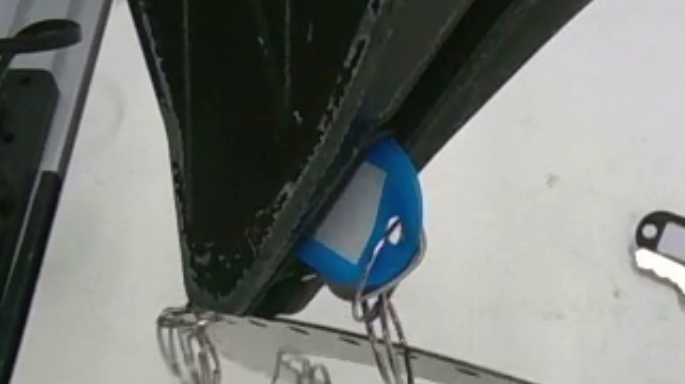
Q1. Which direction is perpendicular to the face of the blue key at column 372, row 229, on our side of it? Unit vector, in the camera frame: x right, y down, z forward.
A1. [-0.51, 0.10, -0.85]

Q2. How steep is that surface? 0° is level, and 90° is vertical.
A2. 53 degrees

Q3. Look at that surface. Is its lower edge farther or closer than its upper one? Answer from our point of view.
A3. farther

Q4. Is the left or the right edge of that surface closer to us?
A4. the right edge

